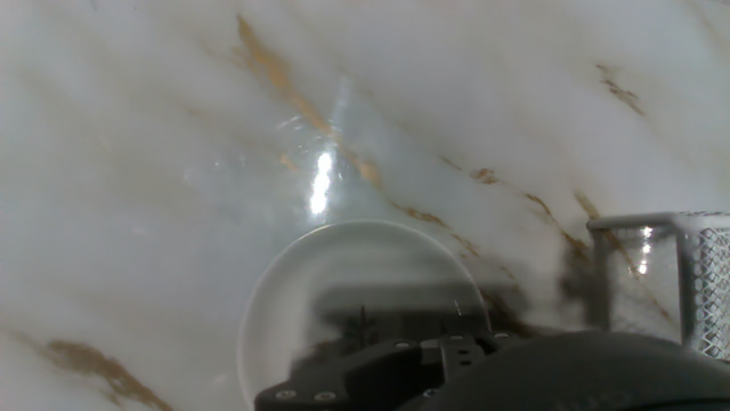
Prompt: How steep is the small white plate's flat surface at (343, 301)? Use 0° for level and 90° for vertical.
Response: 2°

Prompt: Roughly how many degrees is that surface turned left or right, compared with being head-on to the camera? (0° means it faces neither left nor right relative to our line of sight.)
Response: 1° right

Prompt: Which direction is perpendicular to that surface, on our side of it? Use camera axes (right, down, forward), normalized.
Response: [0.05, -0.05, -1.00]

